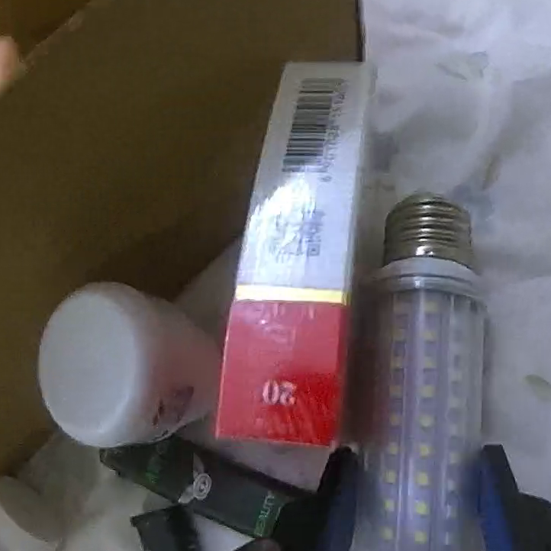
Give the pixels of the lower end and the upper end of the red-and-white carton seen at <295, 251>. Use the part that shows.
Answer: <279, 448> and <327, 56>
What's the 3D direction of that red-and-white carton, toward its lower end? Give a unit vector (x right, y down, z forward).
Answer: x=-0.11, y=0.94, z=-0.32
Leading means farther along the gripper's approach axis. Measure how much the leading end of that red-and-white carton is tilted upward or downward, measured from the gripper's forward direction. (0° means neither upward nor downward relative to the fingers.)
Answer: Upward by 62 degrees.
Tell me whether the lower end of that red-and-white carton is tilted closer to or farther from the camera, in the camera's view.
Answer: Closer to the camera.
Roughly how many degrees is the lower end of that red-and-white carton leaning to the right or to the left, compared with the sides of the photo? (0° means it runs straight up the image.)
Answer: To the left by 7 degrees.
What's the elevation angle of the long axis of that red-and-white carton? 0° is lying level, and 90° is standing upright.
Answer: 2 degrees.
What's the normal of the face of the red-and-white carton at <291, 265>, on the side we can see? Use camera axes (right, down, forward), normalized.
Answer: x=-0.23, y=-0.34, z=-0.91
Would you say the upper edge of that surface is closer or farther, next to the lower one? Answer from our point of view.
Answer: Farther.
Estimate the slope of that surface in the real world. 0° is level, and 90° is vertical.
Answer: 2 degrees.
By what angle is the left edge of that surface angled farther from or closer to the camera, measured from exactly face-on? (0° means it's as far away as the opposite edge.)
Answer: Farther from the camera by 12 degrees.
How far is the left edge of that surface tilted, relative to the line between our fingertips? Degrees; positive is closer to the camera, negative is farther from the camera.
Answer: 2
